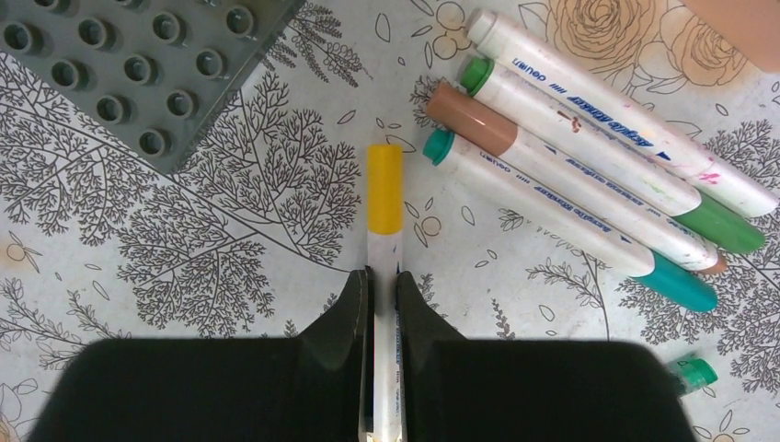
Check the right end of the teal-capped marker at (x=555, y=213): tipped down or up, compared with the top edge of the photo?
down
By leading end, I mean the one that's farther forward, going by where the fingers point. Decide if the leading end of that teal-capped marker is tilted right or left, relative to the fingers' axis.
left
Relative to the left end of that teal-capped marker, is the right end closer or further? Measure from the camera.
further
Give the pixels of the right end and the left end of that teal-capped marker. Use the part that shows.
(x=715, y=306) and (x=428, y=139)
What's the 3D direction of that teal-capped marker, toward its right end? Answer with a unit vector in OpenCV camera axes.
[0.87, 0.47, 0.11]
